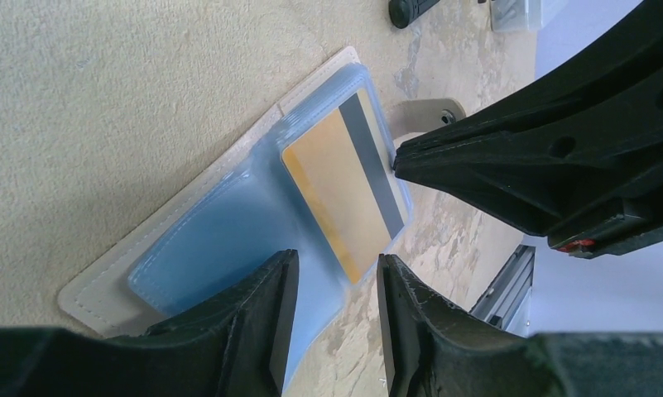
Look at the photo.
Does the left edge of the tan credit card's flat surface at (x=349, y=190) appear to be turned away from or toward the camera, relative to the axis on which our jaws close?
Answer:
Toward
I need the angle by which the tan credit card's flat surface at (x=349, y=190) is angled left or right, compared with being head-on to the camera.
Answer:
46° right
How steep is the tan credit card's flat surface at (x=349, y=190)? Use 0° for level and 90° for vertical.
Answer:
7°
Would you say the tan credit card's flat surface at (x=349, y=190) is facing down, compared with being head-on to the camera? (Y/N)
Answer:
Y
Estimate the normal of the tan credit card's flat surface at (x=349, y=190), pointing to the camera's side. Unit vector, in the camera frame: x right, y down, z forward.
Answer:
[0.68, 0.20, -0.71]
